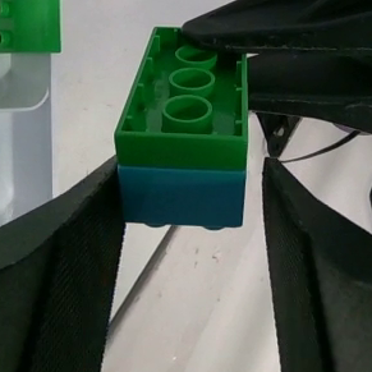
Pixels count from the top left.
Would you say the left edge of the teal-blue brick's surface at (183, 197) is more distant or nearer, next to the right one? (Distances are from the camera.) More distant.
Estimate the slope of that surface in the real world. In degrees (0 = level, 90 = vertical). 64°.
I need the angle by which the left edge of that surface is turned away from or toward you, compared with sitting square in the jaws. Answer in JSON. {"direction": "away", "degrees": 3}
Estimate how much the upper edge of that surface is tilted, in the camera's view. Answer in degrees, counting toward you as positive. 44
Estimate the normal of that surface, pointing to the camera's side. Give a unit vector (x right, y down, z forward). x=-0.11, y=0.67, z=-0.74
